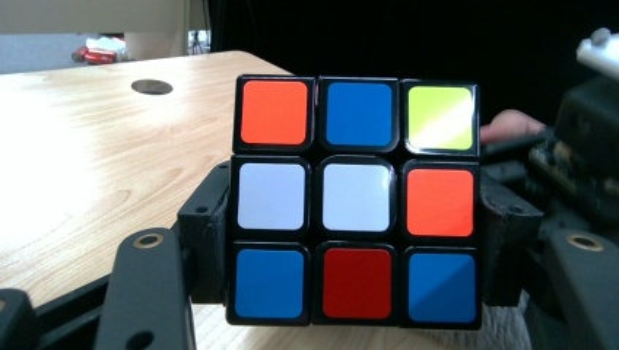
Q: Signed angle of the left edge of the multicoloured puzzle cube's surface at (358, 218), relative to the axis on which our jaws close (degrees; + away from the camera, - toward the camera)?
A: 2
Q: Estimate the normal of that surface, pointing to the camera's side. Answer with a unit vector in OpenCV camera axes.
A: [-0.03, -0.10, -0.99]
